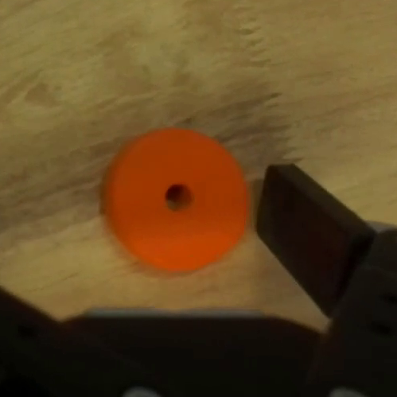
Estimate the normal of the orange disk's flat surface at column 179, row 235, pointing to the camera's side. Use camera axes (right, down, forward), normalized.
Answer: x=0.36, y=0.04, z=-0.93
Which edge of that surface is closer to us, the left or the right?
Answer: Left
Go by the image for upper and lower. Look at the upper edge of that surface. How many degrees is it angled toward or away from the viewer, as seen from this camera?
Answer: 6° toward
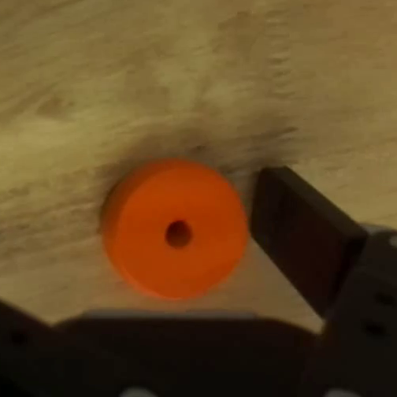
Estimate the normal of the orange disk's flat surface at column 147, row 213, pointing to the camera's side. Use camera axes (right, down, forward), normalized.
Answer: x=0.41, y=0.27, z=-0.87
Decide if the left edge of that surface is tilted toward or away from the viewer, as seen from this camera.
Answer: Toward
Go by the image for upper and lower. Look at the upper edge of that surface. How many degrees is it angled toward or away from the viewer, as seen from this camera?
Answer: 19° toward
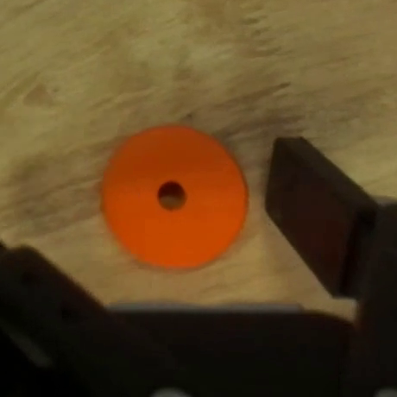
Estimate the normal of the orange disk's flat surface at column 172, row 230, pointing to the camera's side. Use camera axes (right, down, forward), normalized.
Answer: x=0.12, y=0.09, z=-0.99
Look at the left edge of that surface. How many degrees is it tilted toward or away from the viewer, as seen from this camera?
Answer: 5° toward
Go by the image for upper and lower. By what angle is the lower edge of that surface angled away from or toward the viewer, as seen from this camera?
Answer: 8° away
